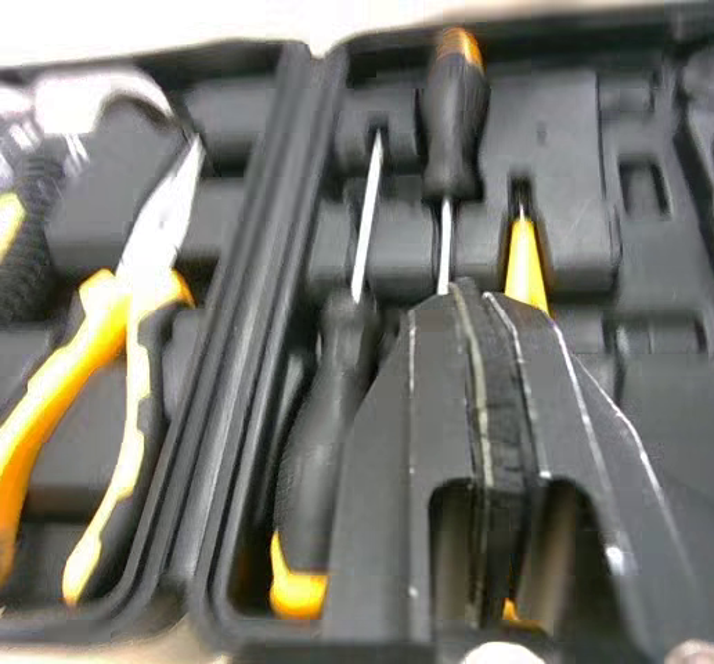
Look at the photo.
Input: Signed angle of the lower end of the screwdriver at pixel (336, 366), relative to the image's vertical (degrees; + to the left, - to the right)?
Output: 12
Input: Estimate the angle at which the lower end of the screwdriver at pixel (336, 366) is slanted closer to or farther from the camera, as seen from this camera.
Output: Closer to the camera by 30 degrees
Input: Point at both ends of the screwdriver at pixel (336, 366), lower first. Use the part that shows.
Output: (283, 617) and (387, 134)
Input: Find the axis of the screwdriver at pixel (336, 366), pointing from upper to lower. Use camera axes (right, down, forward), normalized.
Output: (-0.17, 0.86, -0.48)
